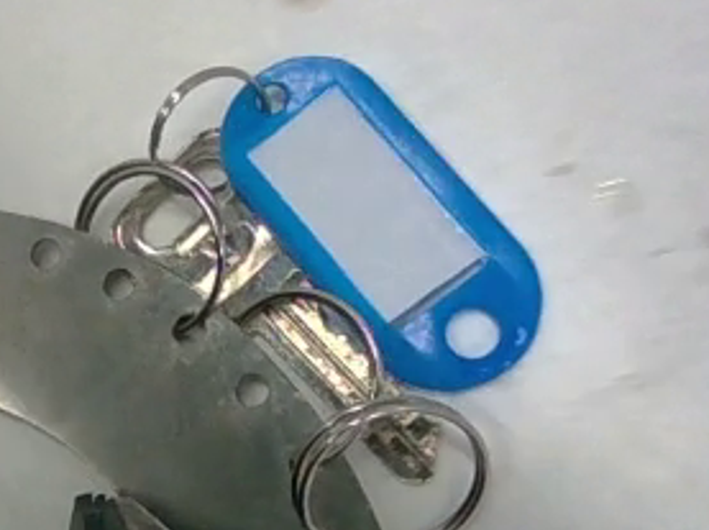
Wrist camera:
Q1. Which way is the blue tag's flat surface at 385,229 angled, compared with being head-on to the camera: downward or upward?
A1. up

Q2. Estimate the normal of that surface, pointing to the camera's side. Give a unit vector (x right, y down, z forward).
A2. x=-0.08, y=-0.19, z=-0.98

